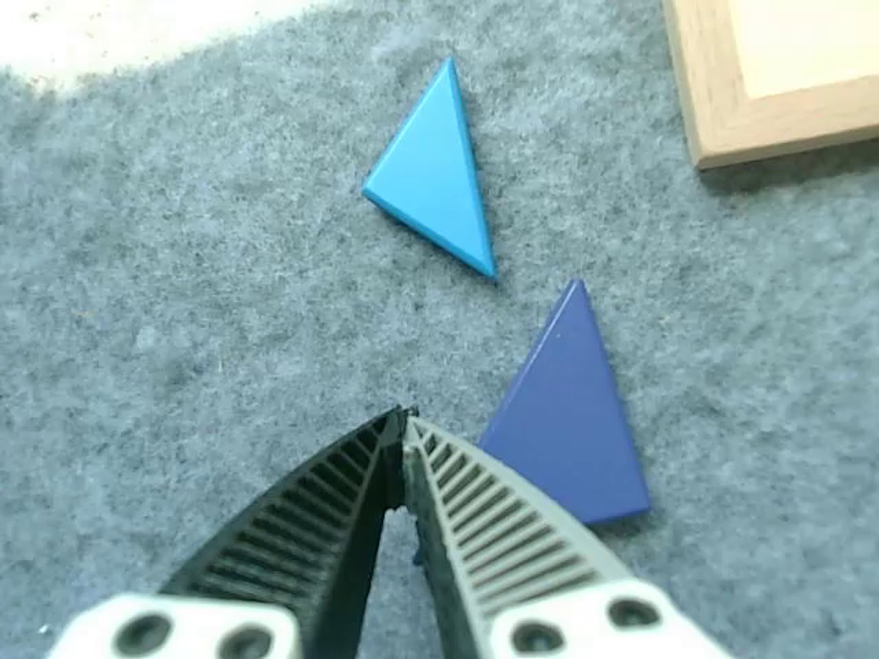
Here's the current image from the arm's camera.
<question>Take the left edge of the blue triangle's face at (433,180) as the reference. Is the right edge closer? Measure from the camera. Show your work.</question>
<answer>Normal (right, down, forward): (-0.19, -0.07, -0.98)
Result: Yes</answer>
